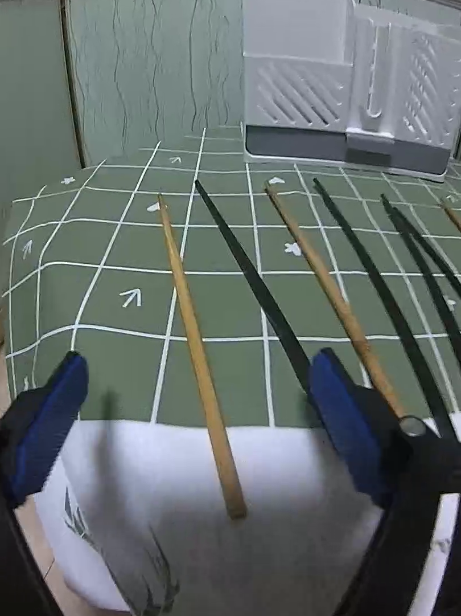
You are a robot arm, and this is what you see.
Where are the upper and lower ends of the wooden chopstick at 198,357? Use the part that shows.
159,194 and 239,518
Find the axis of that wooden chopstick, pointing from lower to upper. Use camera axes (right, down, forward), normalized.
[-0.26, -0.70, 0.67]
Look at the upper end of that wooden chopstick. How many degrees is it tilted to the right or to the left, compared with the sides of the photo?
14 degrees to the left
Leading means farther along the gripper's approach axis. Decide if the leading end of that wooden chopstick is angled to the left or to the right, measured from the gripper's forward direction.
to the left
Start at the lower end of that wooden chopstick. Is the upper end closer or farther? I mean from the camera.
farther
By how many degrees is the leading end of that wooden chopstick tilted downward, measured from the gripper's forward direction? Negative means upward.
-24
